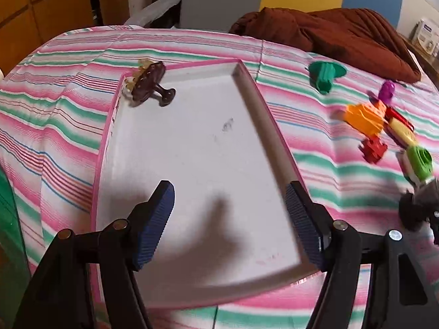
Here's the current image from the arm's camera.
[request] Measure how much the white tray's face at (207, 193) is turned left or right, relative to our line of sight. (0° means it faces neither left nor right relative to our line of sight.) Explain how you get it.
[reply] Normal (right, down, forward): x=0.00, y=-0.52, z=-0.85
Result: left by 3 degrees
